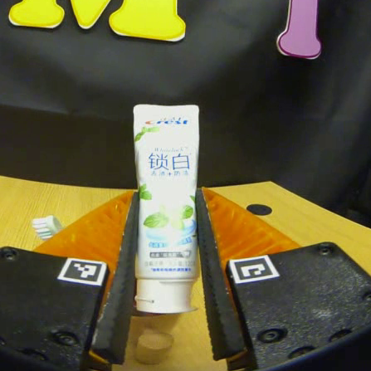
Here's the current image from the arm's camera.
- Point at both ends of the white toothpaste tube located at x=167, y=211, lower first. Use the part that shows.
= x=167, y=313 and x=168, y=105
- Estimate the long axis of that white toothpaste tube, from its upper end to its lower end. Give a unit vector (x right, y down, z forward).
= (0.01, 1.00, -0.04)
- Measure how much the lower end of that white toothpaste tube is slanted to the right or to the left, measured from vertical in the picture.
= 0°.
